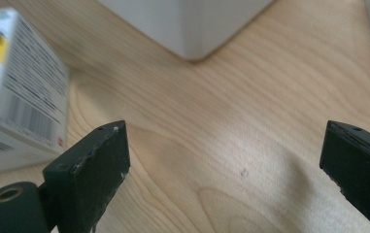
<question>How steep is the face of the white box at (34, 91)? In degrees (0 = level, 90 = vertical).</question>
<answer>88 degrees</answer>
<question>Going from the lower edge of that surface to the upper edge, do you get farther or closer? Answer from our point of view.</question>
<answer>farther</answer>
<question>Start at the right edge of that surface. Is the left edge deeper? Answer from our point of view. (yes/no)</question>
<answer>no</answer>
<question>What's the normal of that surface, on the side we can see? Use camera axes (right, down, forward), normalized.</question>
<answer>(0.98, -0.18, 0.03)</answer>
